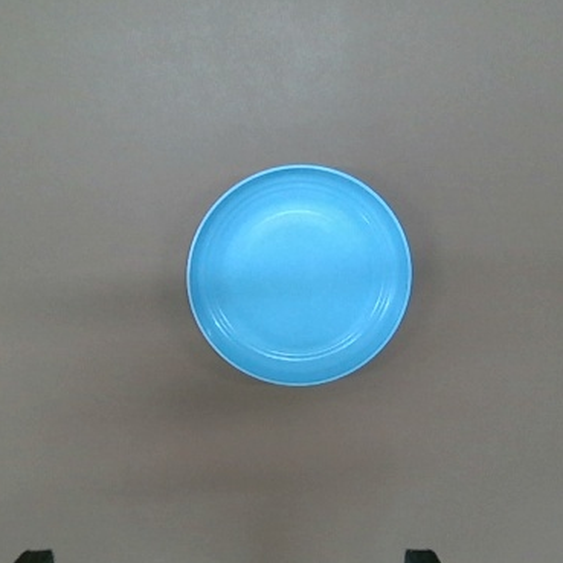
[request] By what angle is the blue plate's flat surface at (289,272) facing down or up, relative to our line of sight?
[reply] Down by 11°
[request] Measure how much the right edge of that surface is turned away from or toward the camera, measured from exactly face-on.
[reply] Away from the camera by 3°
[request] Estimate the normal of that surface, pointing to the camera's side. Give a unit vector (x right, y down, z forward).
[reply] x=0.04, y=0.20, z=-0.98
